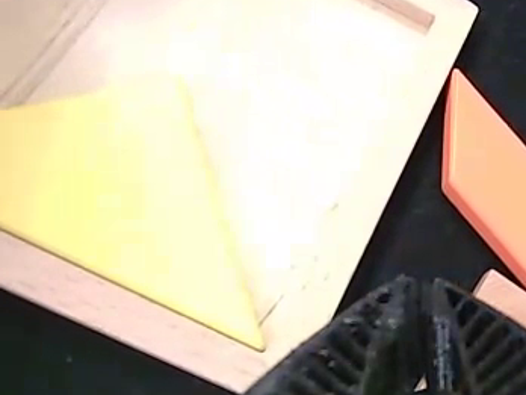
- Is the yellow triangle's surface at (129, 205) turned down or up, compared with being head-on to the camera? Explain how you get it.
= Normal (right, down, forward): x=0.01, y=-0.33, z=-0.94
Result: Up.
